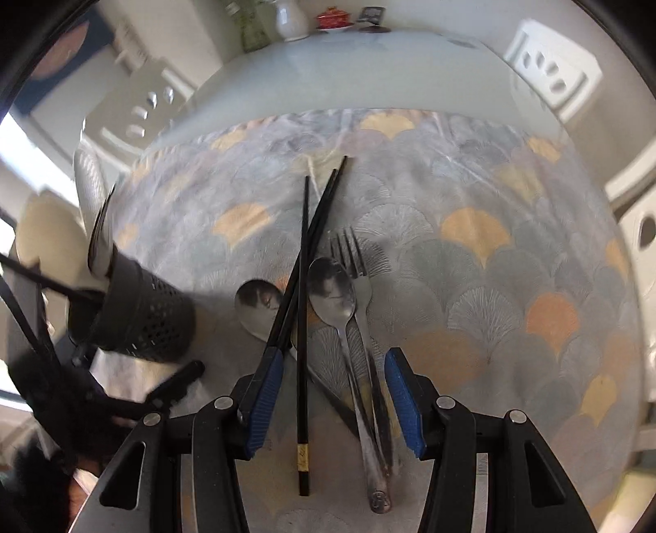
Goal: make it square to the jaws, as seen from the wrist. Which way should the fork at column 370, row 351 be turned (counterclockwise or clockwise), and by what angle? turn it clockwise by 9°
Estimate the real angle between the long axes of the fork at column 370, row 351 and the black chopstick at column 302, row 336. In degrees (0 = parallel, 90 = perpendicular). 7°
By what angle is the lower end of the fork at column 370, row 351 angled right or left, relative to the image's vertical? right by 9°
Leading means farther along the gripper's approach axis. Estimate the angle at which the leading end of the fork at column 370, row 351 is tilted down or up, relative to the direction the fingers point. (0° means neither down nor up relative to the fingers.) up by 55°
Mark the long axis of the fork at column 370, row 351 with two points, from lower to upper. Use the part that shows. column 387, row 475 and column 347, row 226
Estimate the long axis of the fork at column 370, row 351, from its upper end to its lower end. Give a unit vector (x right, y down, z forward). (0.13, 0.89, -0.44)
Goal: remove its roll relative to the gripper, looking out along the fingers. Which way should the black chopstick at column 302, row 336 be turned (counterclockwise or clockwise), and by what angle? turn it clockwise by 1°
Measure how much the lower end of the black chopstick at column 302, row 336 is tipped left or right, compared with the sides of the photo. 0°
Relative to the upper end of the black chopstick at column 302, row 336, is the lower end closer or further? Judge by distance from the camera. closer
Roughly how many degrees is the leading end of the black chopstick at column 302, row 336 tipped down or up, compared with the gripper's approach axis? up by 56°
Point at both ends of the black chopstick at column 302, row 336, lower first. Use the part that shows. column 305, row 495 and column 307, row 176
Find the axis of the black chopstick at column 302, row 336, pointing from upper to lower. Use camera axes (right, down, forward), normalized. (0.01, 0.91, -0.42)
